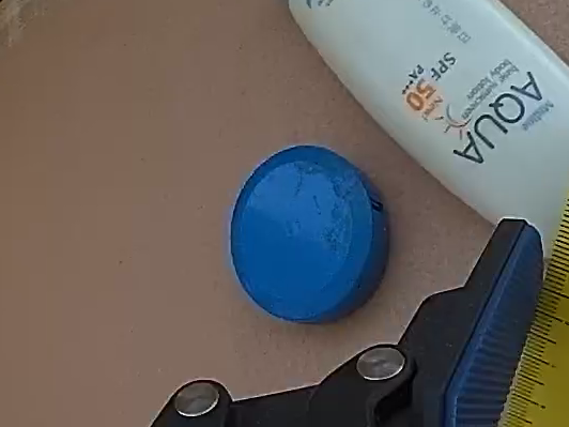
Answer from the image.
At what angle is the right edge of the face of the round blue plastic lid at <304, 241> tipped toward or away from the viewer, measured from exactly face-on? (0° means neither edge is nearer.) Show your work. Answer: Normal (right, down, forward): [-0.56, -0.18, -0.81]
Result: Toward the viewer by 33 deg.
